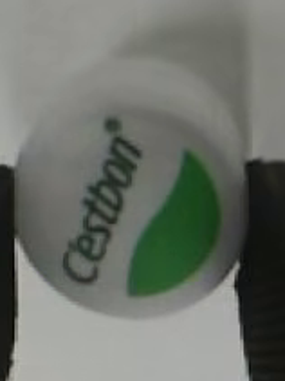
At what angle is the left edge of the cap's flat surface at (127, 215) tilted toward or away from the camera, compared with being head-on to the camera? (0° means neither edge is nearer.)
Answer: Away from the camera by 9°
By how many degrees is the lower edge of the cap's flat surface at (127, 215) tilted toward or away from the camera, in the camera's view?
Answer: Away from the camera by 19°
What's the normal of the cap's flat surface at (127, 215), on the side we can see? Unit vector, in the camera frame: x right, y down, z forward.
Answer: (-0.14, 0.29, -0.95)
